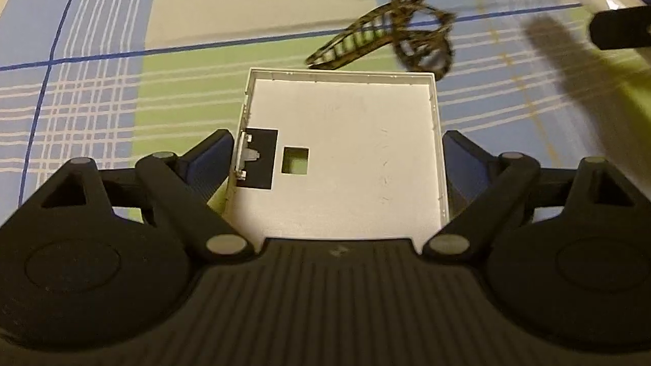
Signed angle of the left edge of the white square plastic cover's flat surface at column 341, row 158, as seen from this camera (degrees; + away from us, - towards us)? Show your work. Normal (right, down, forward): (-0.06, -0.25, -0.97)
Result: 2
